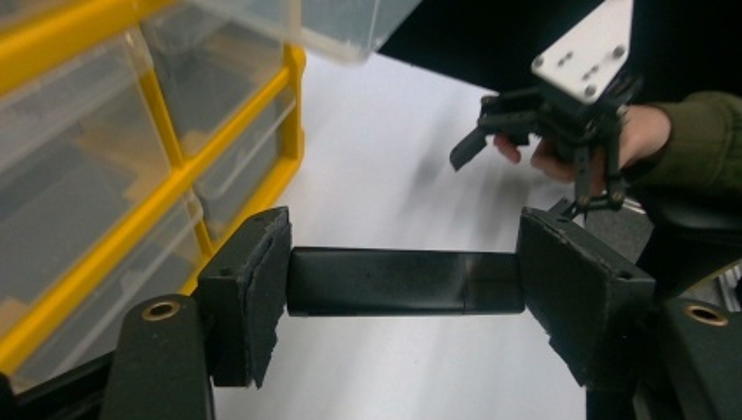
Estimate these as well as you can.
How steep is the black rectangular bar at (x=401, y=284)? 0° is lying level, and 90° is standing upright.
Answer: 7 deg.
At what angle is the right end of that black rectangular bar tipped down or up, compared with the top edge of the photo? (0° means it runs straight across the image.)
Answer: 0 deg.
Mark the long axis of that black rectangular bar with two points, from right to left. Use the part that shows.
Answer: (x=520, y=284) and (x=287, y=283)
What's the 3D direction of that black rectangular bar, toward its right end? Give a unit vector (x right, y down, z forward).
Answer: (1.00, 0.01, 0.02)
